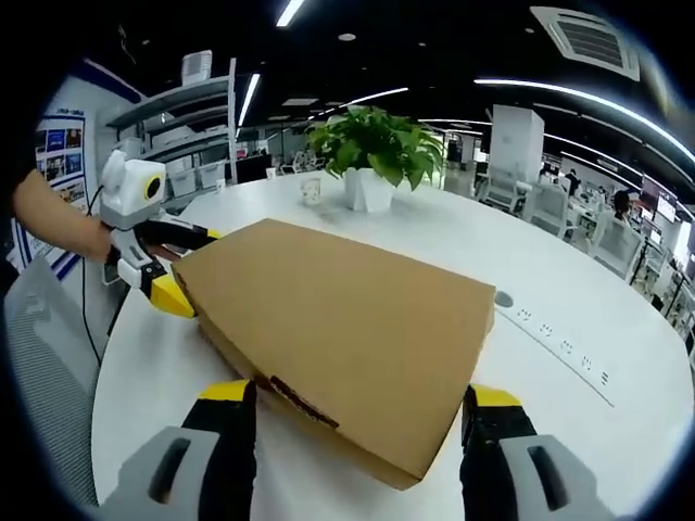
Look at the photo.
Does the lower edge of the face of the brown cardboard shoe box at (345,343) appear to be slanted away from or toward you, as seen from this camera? toward
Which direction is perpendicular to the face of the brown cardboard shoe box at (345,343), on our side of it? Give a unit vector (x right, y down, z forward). x=-0.04, y=-0.87, z=-0.48
